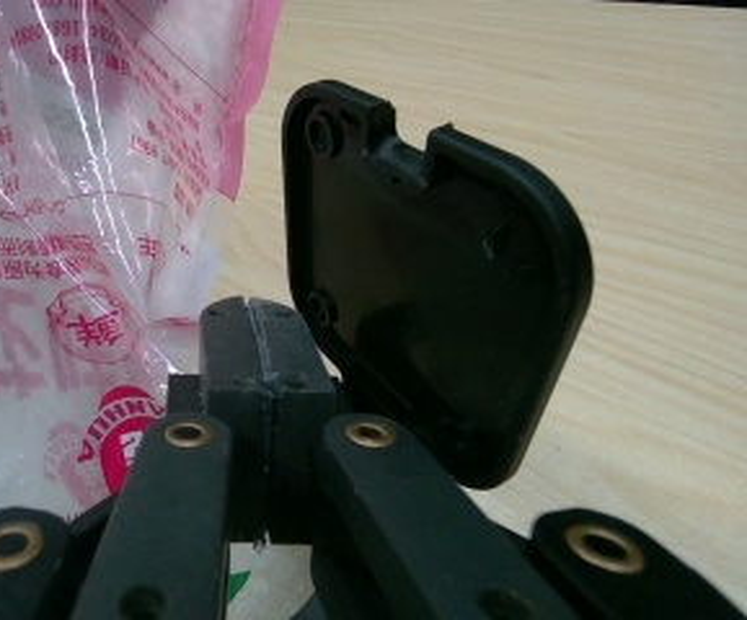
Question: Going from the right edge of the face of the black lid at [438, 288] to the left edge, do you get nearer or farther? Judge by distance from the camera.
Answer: farther

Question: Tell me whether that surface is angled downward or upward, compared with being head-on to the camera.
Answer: downward

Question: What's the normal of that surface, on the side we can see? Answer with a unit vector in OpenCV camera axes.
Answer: (-0.78, 0.39, -0.49)

